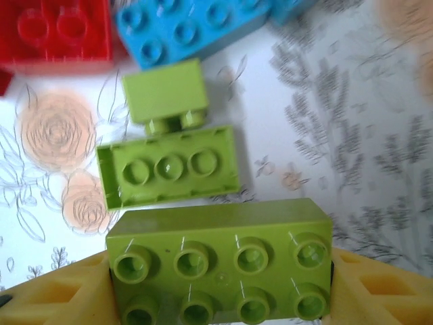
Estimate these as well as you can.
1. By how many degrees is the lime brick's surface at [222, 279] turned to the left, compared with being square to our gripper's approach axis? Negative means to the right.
-1
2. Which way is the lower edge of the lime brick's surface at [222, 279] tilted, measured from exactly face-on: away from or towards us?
Away from us.
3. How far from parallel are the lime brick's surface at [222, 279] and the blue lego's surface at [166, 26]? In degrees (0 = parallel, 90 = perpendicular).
7 degrees.
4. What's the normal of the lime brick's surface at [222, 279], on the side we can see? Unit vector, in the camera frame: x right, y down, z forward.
x=0.01, y=0.19, z=-0.98
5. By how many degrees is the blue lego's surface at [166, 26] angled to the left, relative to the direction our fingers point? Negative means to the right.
-4
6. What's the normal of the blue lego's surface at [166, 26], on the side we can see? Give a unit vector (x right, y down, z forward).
x=0.05, y=0.08, z=-1.00
